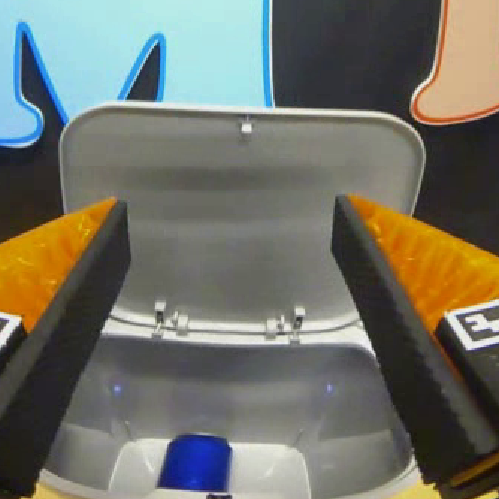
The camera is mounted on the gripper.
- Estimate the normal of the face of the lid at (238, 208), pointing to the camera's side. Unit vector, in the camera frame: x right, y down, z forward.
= x=0.00, y=0.69, z=-0.73
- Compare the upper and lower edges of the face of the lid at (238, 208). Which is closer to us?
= the upper edge
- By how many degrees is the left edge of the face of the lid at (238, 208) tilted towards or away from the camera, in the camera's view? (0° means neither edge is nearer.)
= 1° away from the camera
